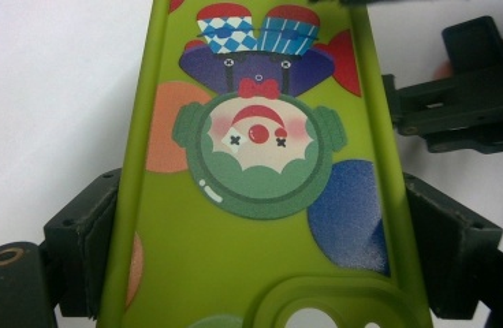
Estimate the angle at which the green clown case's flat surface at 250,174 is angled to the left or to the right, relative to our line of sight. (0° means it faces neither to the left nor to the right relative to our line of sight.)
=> Right by 3 degrees.
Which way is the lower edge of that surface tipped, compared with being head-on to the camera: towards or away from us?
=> Towards.
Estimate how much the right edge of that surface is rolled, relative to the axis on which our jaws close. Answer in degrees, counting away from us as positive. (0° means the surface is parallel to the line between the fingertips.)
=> -1
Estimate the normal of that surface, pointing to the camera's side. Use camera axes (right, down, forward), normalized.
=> [0.06, -0.35, -0.94]
